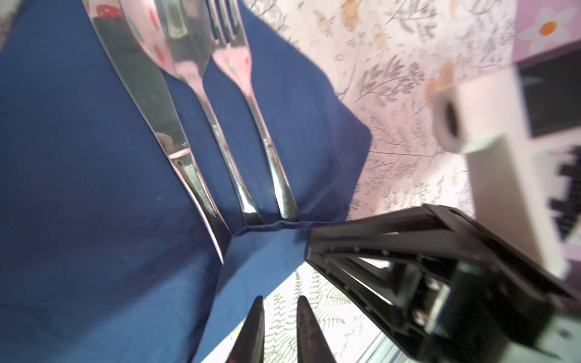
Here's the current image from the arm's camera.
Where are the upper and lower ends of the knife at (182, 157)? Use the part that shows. (108, 14) and (232, 257)
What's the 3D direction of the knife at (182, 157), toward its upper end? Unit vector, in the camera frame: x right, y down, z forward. [-0.30, -0.88, -0.35]
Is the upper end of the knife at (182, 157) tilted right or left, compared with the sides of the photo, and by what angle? 27 deg left
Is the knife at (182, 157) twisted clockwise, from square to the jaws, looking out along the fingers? no
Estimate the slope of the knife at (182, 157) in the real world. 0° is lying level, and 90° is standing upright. 0 deg
